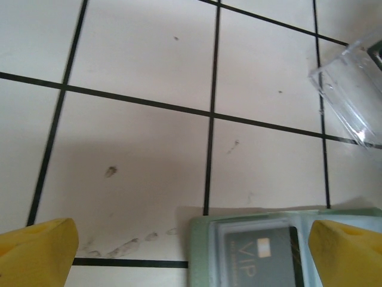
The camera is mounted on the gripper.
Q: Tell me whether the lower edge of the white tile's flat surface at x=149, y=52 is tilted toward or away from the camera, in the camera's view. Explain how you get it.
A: Normal (right, down, forward): x=0.27, y=-0.23, z=-0.93
Result: Toward the camera.
